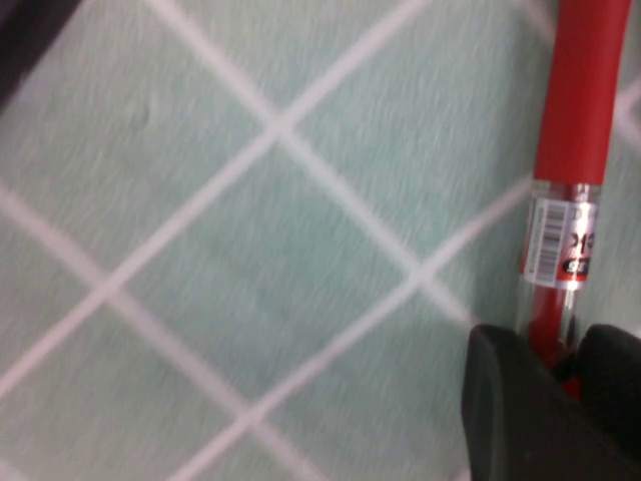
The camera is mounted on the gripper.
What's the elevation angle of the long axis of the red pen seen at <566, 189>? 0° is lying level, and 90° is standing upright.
2 deg.

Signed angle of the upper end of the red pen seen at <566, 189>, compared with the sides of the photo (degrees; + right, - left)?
8

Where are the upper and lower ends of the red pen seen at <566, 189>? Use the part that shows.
<592, 0> and <542, 364>

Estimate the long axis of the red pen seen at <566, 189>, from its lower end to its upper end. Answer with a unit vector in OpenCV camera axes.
(0.06, -0.98, -0.18)

